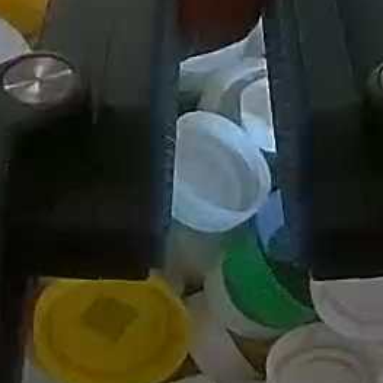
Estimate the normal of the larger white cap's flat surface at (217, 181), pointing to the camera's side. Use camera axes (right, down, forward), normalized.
[-0.23, 0.28, -0.93]

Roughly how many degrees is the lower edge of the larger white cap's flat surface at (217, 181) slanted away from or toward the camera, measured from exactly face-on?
16° away

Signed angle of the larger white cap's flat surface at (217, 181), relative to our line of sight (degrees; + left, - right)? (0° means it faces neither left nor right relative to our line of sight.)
12

